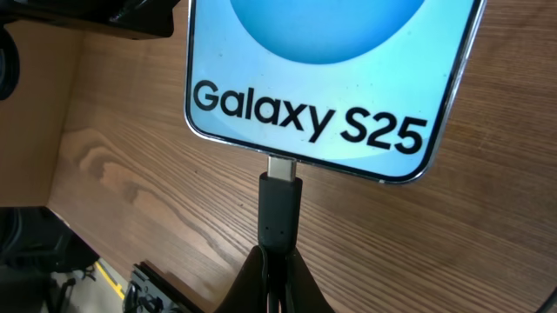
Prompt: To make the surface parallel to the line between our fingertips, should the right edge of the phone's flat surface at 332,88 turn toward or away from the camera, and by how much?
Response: Turn it 17° away from the camera.

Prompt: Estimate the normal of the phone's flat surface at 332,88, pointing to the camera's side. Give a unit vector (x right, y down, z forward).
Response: (-0.29, 0.19, -0.94)

